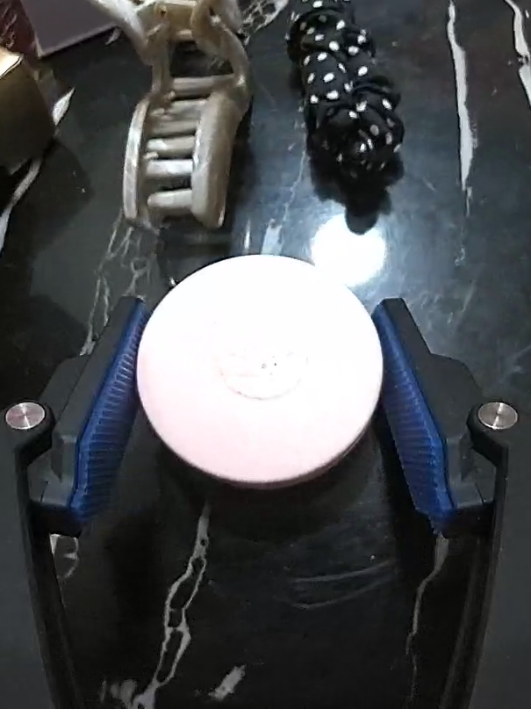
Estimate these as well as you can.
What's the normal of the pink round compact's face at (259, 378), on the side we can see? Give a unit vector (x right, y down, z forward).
(0.00, -0.30, -0.95)
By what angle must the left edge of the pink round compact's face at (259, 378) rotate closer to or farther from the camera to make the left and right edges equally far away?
turn it 1° closer to the camera
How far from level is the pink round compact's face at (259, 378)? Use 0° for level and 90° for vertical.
7°
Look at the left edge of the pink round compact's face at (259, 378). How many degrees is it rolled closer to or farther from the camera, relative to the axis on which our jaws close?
1° farther
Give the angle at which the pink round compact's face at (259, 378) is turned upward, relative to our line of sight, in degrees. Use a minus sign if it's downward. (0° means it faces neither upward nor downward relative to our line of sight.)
15
